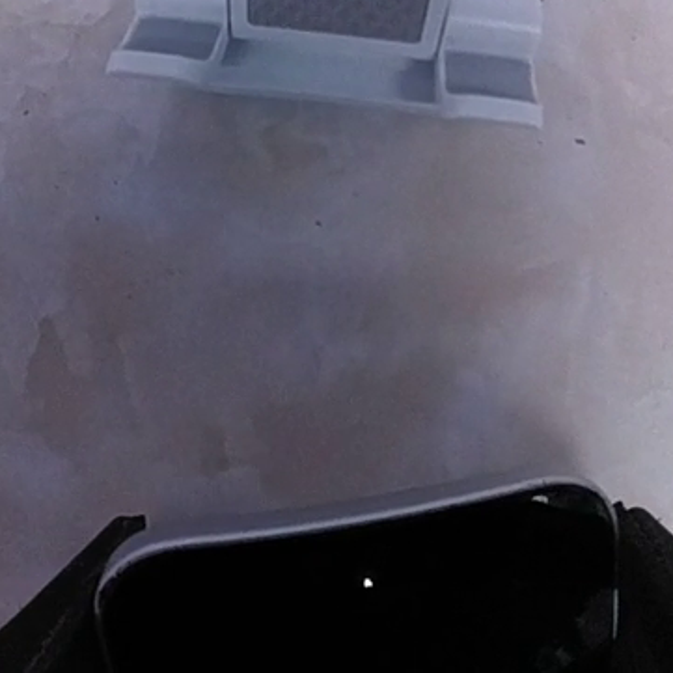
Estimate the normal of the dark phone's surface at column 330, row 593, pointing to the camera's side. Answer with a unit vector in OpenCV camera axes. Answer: [0.08, 0.05, -1.00]
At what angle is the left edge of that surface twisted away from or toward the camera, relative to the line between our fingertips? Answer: 8° toward
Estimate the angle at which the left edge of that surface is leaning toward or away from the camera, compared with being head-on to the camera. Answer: 4° toward
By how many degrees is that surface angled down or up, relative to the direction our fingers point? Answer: 33° up
